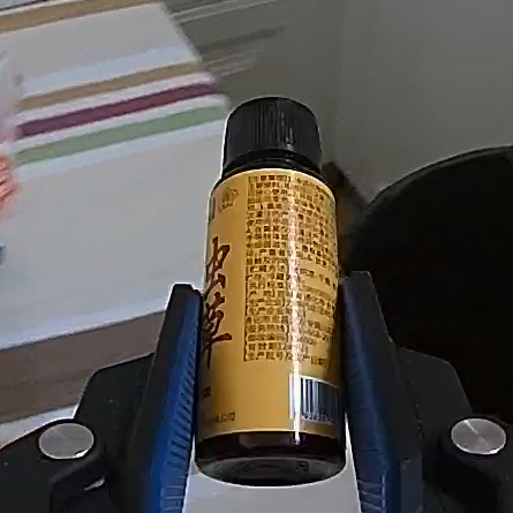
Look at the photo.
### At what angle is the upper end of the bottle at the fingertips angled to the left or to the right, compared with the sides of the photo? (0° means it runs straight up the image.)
right by 1 degree

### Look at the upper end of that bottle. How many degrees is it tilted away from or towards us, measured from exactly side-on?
away by 31 degrees

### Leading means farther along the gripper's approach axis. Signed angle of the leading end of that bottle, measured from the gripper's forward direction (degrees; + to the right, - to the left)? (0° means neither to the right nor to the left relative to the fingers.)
1

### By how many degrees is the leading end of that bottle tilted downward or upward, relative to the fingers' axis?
up by 33 degrees

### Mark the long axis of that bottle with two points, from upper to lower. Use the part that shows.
<272, 97> and <268, 487>

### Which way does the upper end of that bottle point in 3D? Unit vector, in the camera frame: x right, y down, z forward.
(0.02, -0.86, 0.52)

